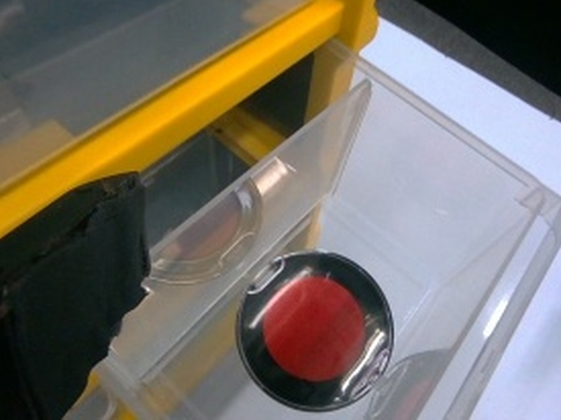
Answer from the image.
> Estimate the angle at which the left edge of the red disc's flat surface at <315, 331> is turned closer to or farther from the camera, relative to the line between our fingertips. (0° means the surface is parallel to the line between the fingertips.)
closer by 4 degrees
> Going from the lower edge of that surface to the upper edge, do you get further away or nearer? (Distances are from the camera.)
further away
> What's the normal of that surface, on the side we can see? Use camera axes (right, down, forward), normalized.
x=-0.01, y=-0.50, z=-0.87
